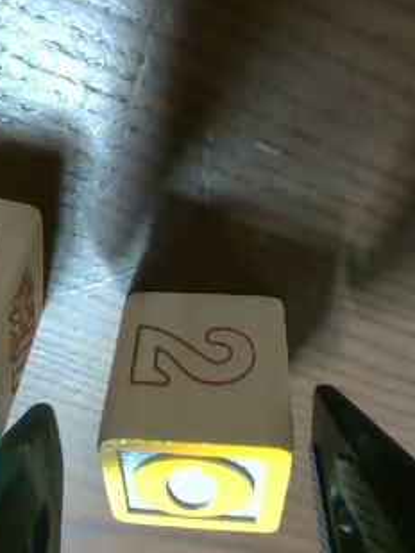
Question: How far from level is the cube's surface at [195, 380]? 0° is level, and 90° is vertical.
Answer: 88 deg

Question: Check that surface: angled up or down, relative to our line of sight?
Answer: up

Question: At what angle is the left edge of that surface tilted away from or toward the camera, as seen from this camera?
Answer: 3 deg toward

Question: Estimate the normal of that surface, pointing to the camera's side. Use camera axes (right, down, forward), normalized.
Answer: (0.05, -0.73, -0.68)

